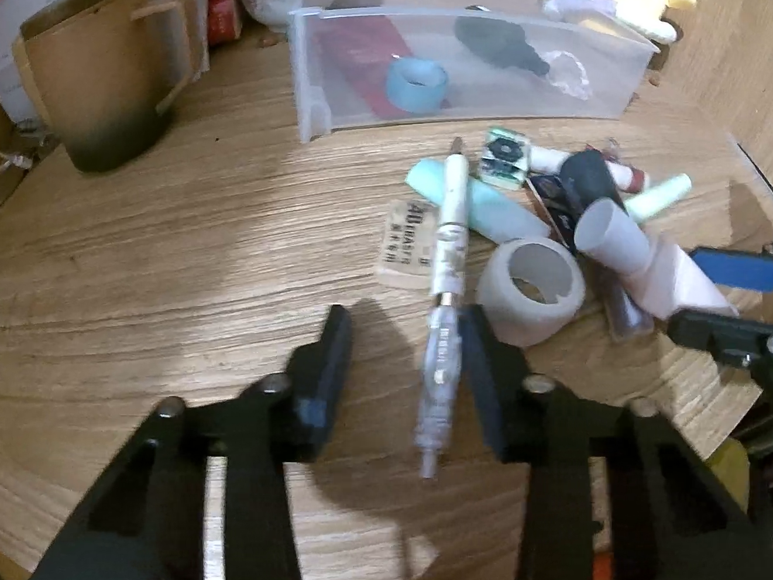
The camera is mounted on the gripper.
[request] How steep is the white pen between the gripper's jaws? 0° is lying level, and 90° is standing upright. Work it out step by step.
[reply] Ends: lower column 428, row 478; upper column 458, row 137
Axis, upper to lower (right, down, forward): [-0.15, 0.91, -0.37]
Up: [0.04, -0.49, -0.87]
Result: 7°
